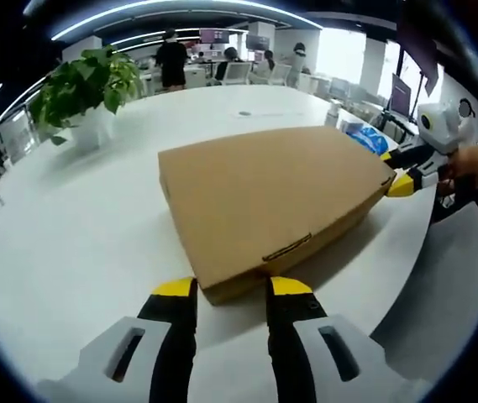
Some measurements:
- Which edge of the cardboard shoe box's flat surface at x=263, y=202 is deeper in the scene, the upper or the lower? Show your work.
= Normal (right, down, forward): (0.07, -0.66, -0.75)
Result: Upper.
